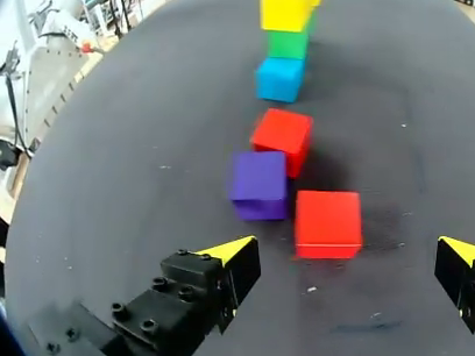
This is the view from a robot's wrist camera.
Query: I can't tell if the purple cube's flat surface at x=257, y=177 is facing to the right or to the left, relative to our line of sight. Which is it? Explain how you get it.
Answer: Normal (right, down, forward): [-0.23, -0.49, -0.84]
Result: left
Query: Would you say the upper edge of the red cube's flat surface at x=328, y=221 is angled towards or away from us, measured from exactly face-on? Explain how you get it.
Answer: Normal (right, down, forward): [-0.24, -0.48, -0.85]
Result: away
